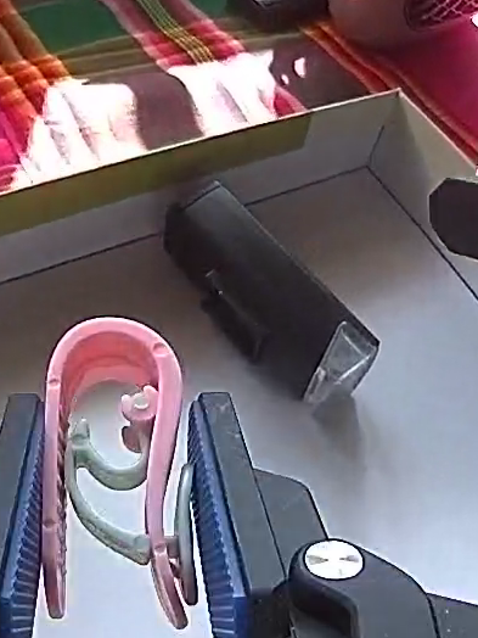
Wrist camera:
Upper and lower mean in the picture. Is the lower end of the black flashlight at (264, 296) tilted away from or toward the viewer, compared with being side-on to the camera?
toward the viewer
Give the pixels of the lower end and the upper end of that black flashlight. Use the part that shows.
(349, 394) and (179, 199)
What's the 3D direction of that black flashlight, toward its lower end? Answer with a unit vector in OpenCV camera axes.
(0.62, 0.74, -0.26)
